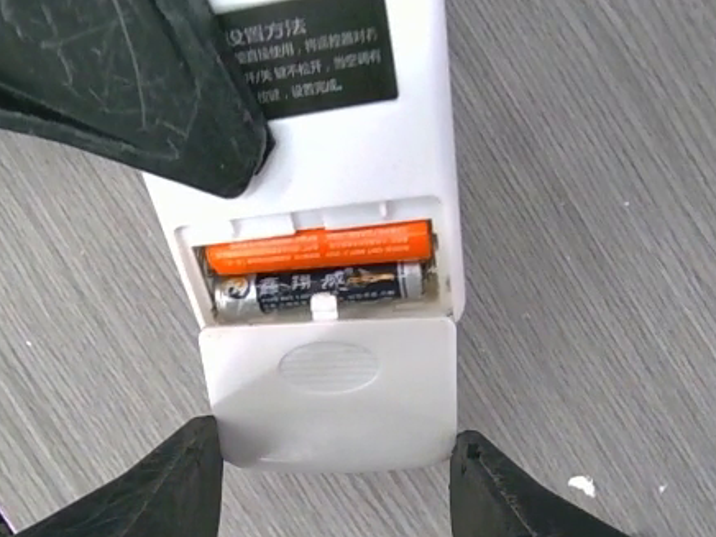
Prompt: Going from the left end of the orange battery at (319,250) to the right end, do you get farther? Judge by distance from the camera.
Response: nope

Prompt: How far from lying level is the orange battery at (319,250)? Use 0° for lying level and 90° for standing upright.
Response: 2 deg

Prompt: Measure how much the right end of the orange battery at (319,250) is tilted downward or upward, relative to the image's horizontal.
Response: 6 deg up

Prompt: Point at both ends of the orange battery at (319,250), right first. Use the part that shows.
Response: (430,239) and (206,262)

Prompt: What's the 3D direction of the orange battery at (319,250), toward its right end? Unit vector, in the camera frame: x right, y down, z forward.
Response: [0.99, -0.10, -0.10]

